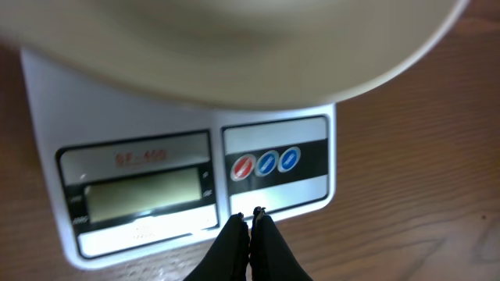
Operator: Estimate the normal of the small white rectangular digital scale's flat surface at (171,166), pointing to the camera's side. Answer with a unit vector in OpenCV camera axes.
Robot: (0.35, 0.13, -0.93)
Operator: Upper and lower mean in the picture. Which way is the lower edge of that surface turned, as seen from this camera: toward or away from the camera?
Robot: away
